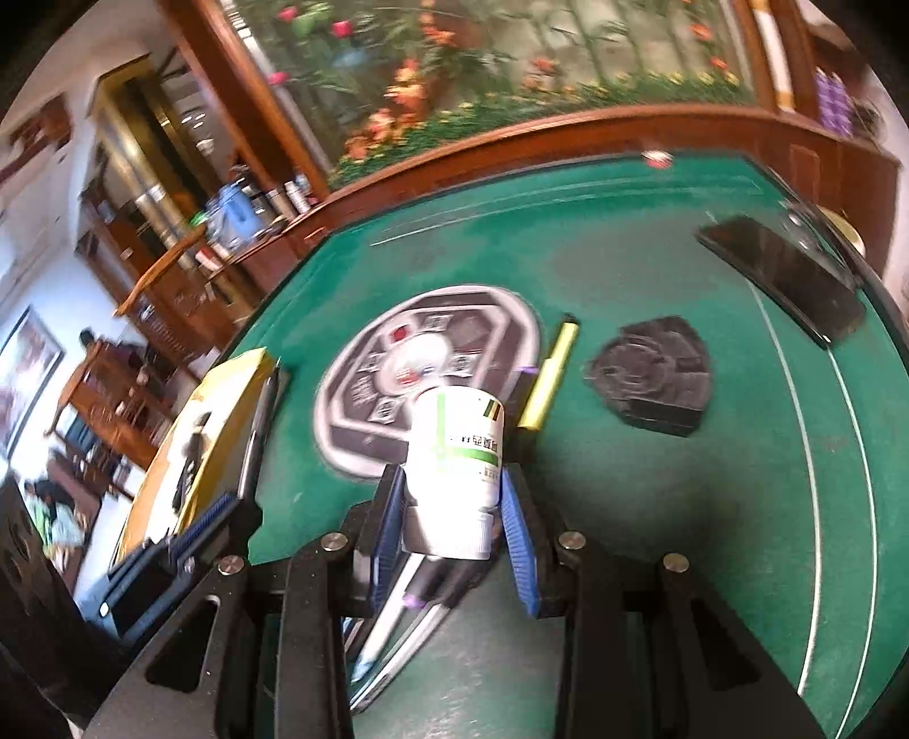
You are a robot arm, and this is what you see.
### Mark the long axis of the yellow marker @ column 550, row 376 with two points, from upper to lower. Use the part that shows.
column 572, row 320 and column 527, row 431

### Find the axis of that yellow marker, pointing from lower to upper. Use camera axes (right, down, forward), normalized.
(0.46, -0.76, 0.47)

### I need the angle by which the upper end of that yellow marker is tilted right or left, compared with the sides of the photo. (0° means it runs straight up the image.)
22 degrees right

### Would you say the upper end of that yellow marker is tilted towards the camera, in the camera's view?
no

